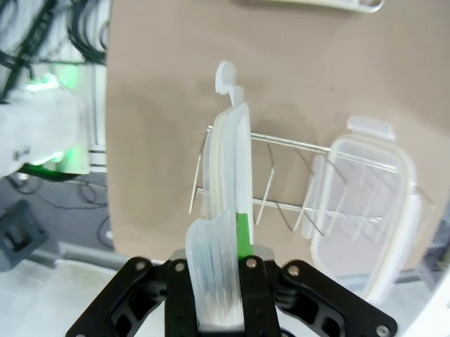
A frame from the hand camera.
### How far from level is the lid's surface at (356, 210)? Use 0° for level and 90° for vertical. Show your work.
Normal (right, down, forward): [-0.01, 0.34, -0.94]
Up: [-0.02, 0.34, -0.94]
Result: 0 degrees.

